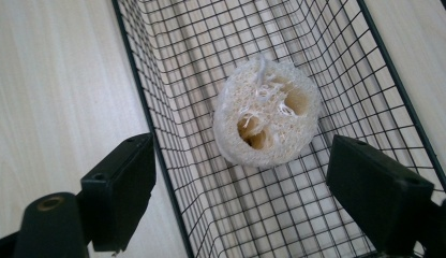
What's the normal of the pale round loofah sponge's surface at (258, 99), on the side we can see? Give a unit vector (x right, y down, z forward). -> [0.11, 0.10, -0.99]
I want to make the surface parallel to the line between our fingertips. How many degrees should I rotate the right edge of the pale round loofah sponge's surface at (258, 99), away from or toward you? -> Turn it 5 deg toward me
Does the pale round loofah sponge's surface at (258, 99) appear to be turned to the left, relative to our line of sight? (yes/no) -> No
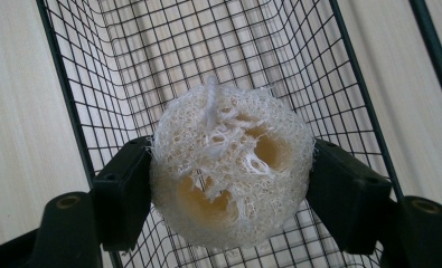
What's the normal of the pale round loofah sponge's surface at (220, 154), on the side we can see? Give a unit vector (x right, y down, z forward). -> [0.08, 0.19, -0.98]
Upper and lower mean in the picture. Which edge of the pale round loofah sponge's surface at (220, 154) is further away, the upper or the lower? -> The lower edge
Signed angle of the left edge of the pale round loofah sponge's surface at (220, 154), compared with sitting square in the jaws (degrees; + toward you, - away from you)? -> 1
